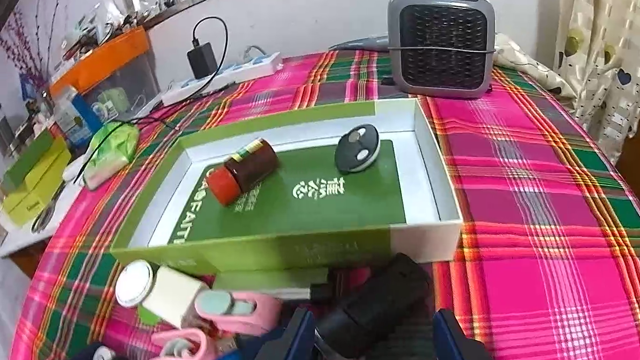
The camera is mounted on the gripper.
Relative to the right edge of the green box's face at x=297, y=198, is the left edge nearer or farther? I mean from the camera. Farther.
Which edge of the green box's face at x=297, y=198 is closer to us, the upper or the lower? Lower.
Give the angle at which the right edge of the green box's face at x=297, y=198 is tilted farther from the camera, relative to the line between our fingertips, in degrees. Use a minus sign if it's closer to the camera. -4
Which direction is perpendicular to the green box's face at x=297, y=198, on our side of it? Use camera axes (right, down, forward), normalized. [-0.19, -0.75, -0.63]
